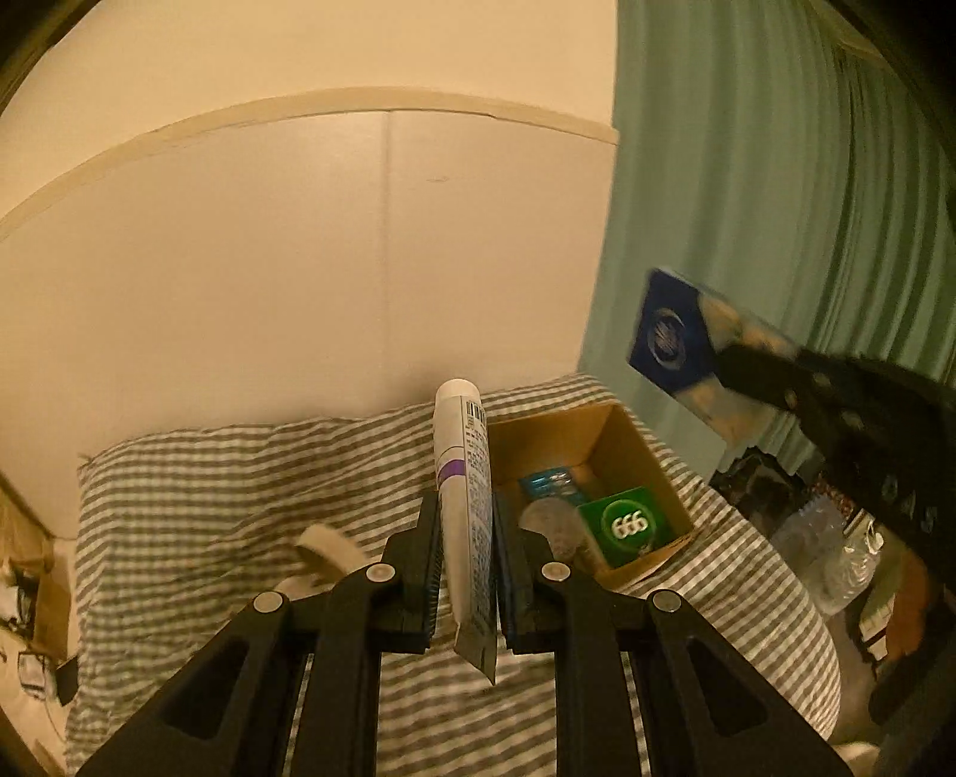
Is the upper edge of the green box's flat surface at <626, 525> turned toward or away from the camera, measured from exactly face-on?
away

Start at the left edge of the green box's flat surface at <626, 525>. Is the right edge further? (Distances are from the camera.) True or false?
true

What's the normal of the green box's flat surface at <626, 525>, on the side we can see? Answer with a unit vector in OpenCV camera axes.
[0.10, -0.73, -0.68]

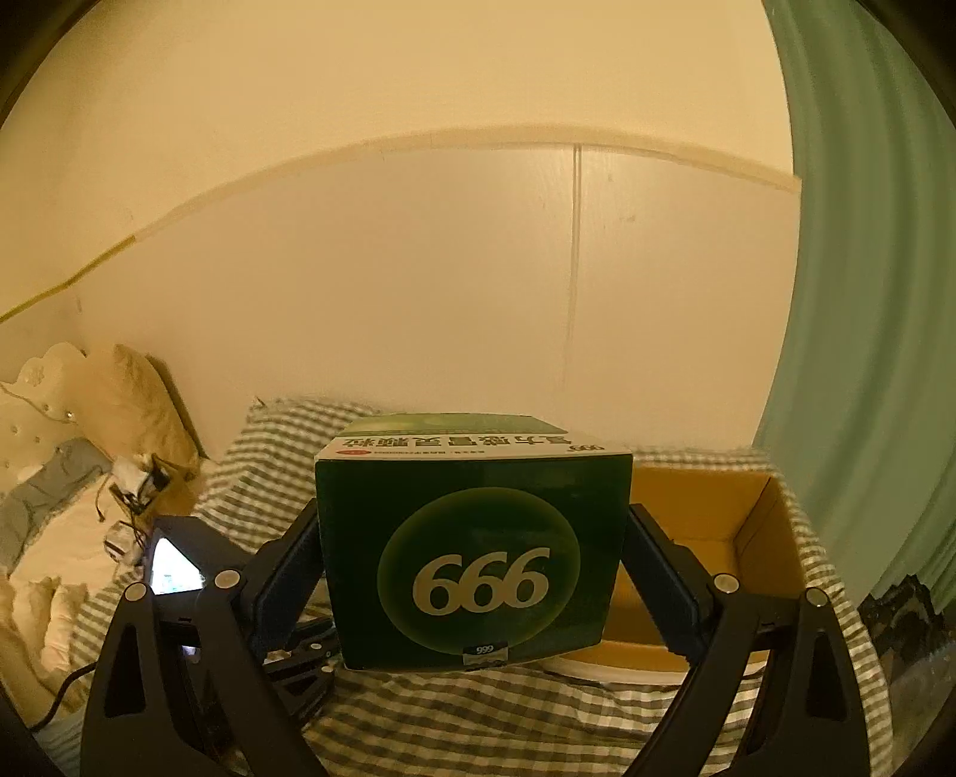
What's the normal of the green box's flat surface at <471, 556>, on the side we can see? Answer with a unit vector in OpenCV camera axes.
[0.19, 0.01, -0.98]

